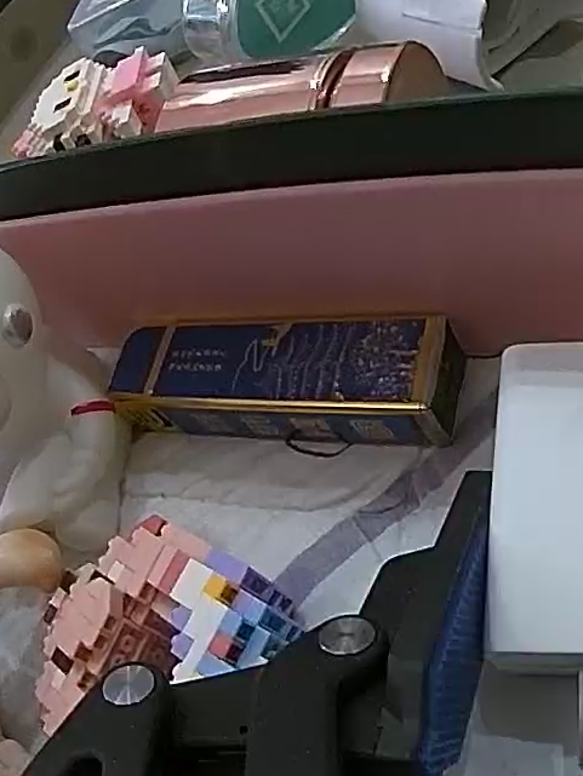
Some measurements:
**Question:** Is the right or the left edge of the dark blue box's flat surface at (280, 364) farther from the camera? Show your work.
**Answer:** Normal (right, down, forward): x=-0.46, y=-0.44, z=-0.77
Result: left

